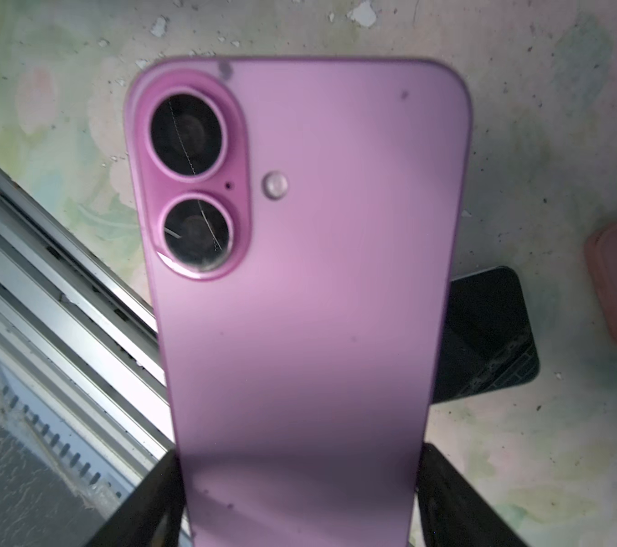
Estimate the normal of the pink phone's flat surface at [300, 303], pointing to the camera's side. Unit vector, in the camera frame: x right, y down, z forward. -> [0.06, 0.27, -0.96]
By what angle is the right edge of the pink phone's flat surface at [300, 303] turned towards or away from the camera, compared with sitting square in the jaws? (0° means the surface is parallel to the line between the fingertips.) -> 0 degrees
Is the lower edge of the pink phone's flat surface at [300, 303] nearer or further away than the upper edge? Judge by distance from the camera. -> Further away
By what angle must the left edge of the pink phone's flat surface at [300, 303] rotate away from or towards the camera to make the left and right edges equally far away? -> Turn it 2 degrees away from the camera
